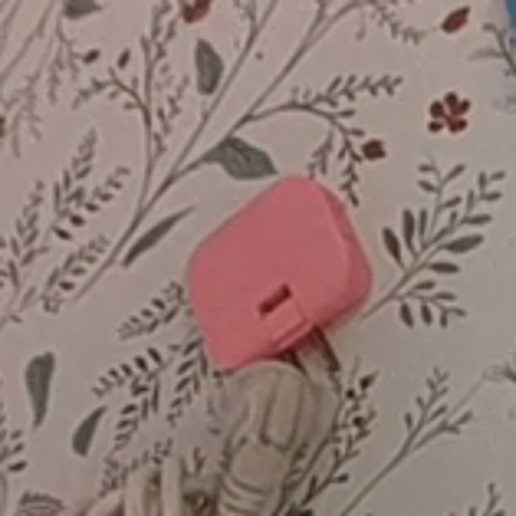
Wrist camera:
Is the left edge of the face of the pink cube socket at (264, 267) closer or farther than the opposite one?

farther

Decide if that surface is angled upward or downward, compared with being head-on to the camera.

upward

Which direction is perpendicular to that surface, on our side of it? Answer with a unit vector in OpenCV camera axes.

[-0.56, -0.28, -0.78]

